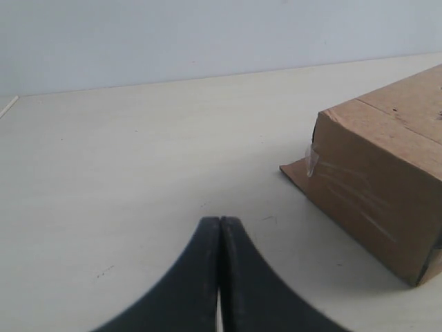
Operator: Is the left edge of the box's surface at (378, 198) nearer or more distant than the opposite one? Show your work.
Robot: Normal (right, down, forward): x=-0.88, y=0.32, z=-0.35
Result: more distant
